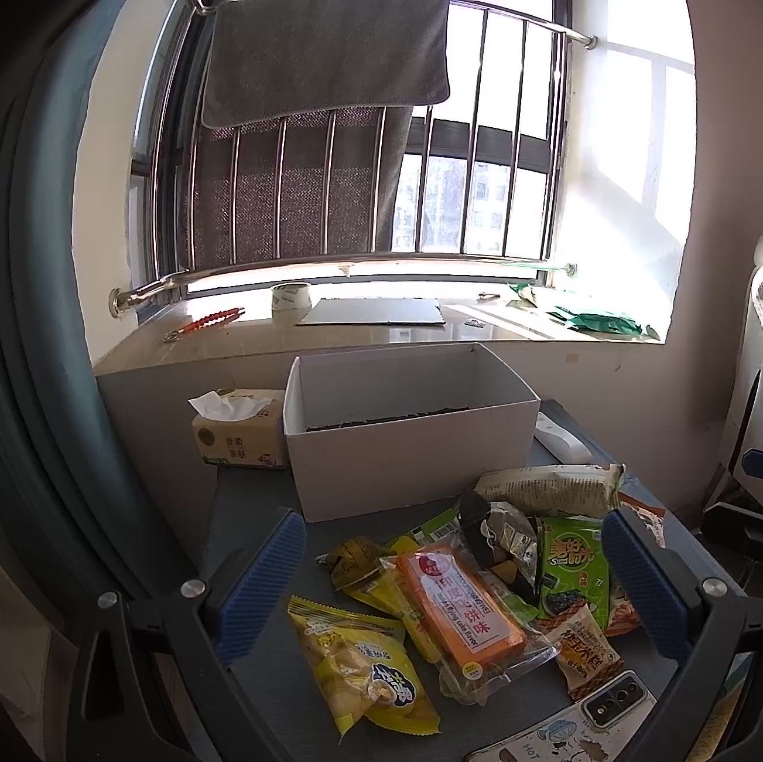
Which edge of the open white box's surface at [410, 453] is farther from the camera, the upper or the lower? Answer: lower
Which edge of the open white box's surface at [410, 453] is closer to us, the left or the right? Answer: left
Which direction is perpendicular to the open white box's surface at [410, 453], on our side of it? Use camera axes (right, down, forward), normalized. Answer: x=0.21, y=0.41, z=-0.88
